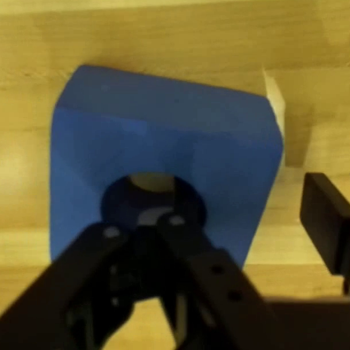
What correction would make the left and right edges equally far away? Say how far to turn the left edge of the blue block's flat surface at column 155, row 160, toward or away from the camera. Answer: Turn it 3 deg toward the camera.
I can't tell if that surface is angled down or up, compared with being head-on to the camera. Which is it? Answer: Down.
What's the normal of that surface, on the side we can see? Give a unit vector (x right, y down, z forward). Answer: [-0.01, 0.57, -0.82]
